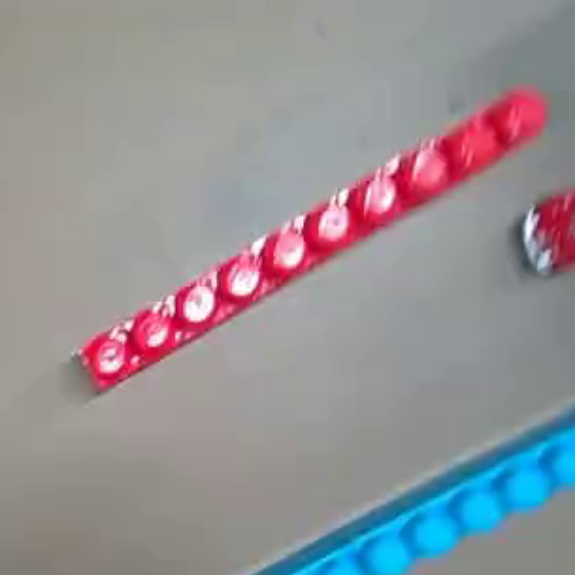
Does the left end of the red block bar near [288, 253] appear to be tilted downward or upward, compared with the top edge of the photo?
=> down
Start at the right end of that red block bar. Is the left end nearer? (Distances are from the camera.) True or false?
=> true
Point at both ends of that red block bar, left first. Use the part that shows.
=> [87, 371] and [545, 101]
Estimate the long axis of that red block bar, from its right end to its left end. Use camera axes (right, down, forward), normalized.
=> (-0.83, 0.48, -0.29)
